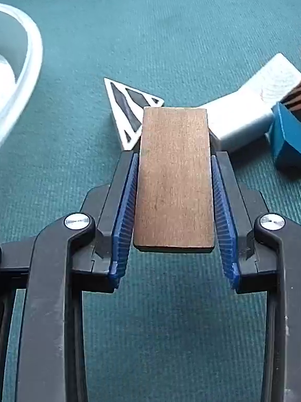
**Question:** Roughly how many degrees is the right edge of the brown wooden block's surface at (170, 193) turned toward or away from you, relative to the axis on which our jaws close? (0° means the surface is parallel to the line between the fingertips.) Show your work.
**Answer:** Normal (right, down, forward): [0.00, -0.30, -0.95]
Line between the fingertips: [1.00, 0.01, -0.05]
Result: 2° away

